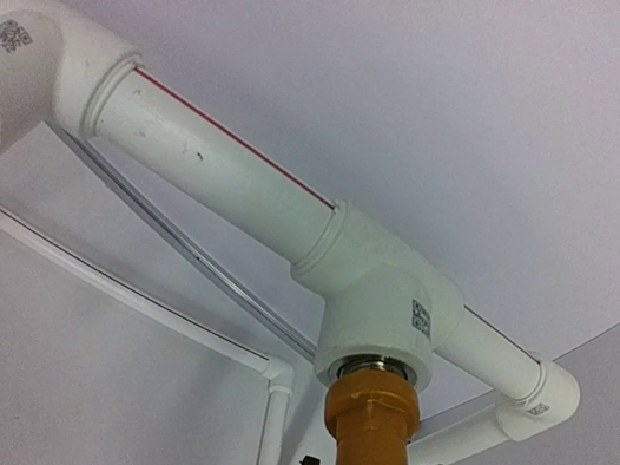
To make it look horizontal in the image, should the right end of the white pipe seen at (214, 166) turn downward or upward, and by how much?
Turn it upward by 35°.
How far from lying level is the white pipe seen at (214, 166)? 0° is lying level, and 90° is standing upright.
0°.
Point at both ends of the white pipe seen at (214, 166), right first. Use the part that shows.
(318, 239) and (109, 94)
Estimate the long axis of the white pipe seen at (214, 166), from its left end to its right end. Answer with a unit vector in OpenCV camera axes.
(0.80, 0.56, 0.22)
